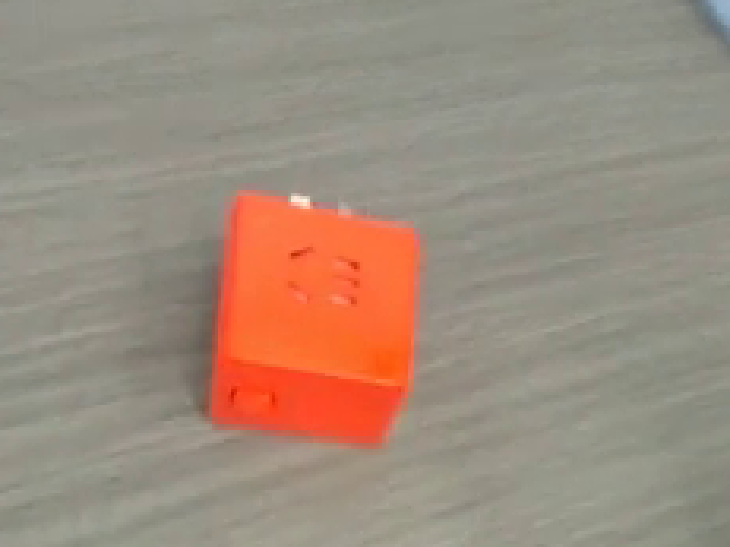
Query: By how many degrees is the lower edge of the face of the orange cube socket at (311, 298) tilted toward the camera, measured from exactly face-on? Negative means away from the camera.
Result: 25
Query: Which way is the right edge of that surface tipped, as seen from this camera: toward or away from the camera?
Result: Away.
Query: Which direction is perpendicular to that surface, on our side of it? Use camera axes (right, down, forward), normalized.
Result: x=0.18, y=-0.43, z=-0.88
